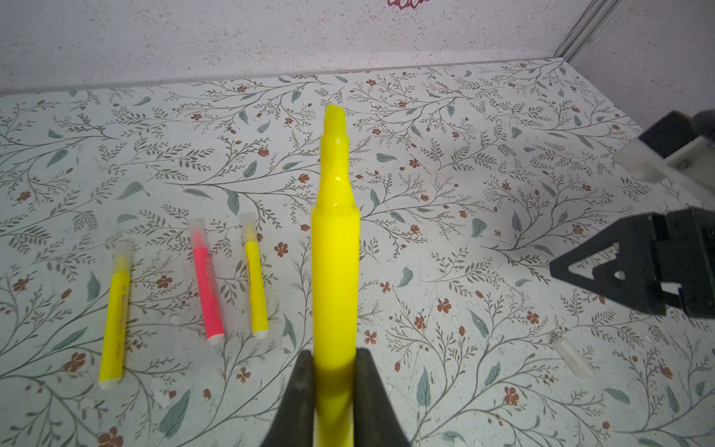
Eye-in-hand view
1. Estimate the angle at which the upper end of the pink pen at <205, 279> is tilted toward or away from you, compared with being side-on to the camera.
Away from me by 26°
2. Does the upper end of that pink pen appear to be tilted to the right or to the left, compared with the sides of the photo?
To the left
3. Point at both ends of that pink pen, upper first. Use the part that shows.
<195, 218> and <217, 344>
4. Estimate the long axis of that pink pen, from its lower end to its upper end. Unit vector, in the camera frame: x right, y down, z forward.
x=-0.43, y=-0.80, z=0.41
